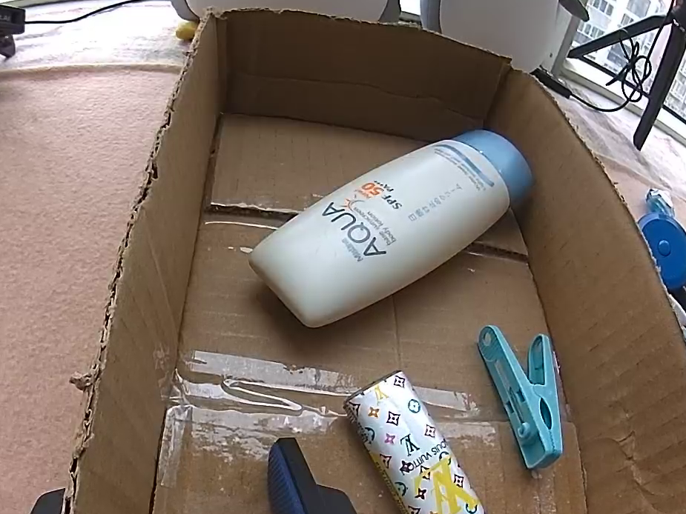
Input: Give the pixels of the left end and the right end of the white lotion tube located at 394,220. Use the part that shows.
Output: 271,300 and 515,142
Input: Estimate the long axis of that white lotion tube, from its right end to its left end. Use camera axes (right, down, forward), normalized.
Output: x=-0.73, y=0.47, z=-0.49
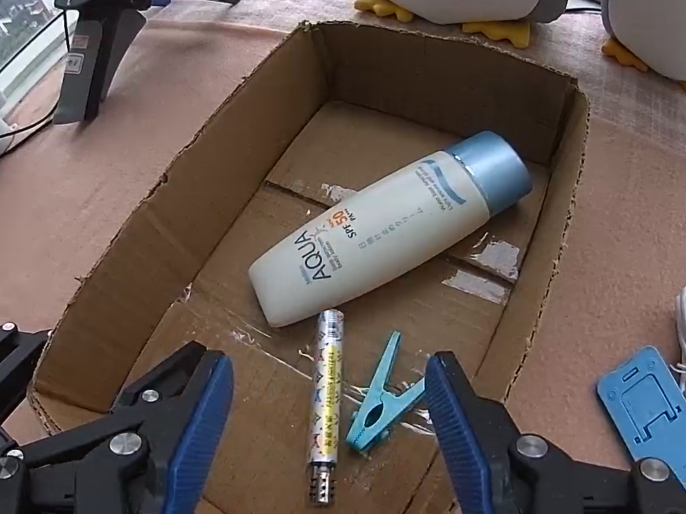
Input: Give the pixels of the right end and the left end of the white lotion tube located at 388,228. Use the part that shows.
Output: 516,151 and 258,304
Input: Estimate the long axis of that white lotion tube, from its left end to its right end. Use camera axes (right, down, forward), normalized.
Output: x=0.86, y=-0.51, z=0.00
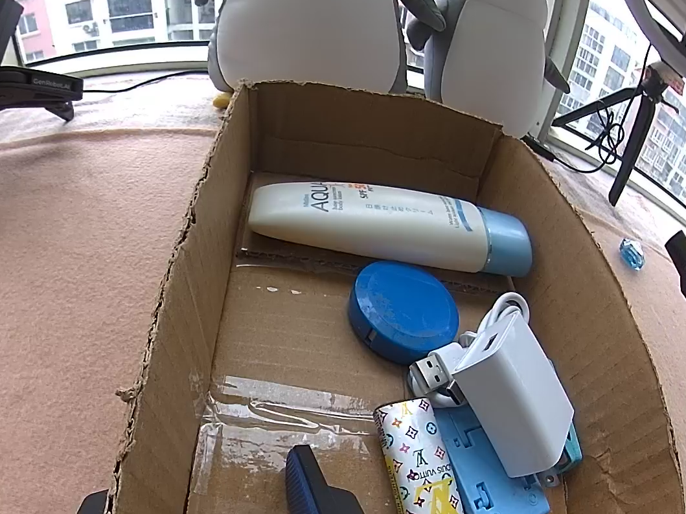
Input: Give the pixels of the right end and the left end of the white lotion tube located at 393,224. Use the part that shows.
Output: 532,253 and 249,208
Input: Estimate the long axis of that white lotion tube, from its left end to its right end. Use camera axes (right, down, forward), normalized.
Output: x=0.99, y=0.11, z=0.10
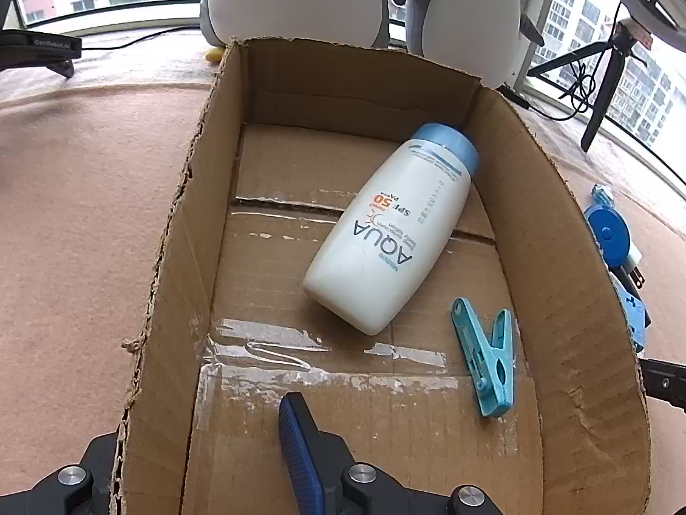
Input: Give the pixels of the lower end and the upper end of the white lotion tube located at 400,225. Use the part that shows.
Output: 336,317 and 458,131
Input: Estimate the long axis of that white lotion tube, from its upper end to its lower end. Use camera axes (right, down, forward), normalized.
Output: x=-0.53, y=0.66, z=-0.53
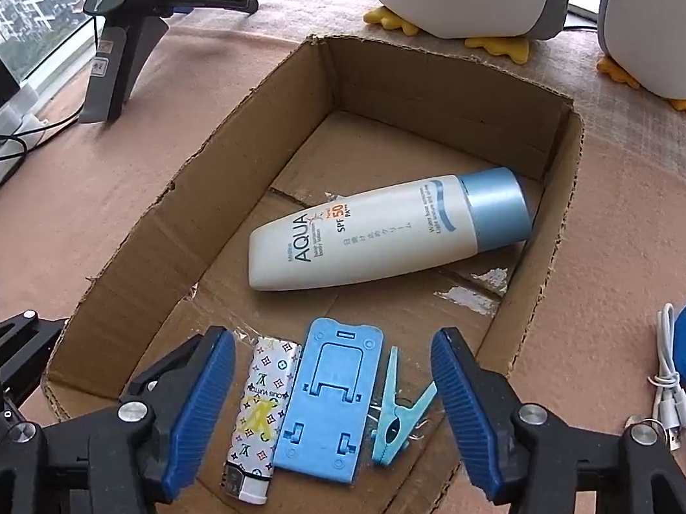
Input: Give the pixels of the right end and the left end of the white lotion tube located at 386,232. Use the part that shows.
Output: 525,196 and 246,267
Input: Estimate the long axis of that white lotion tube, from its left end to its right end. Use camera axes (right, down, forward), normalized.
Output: x=0.96, y=-0.24, z=-0.16
